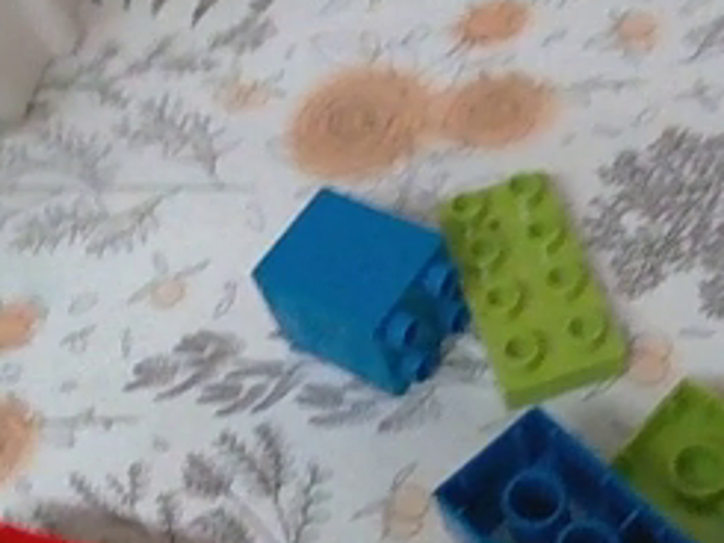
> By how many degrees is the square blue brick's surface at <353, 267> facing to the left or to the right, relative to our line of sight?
16 degrees to the left
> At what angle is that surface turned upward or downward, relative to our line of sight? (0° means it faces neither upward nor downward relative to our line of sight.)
37 degrees upward
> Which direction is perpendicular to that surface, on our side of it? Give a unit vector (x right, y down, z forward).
(-0.22, -0.59, -0.78)
